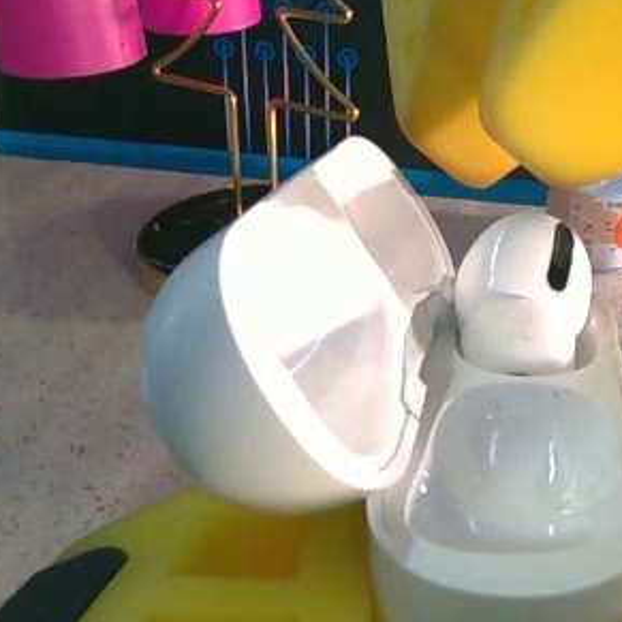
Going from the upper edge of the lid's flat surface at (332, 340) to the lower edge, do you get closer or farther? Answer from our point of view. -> closer
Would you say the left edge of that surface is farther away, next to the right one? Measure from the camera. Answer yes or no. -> no
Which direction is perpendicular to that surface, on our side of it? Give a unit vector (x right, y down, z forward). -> (0.78, -0.49, -0.40)
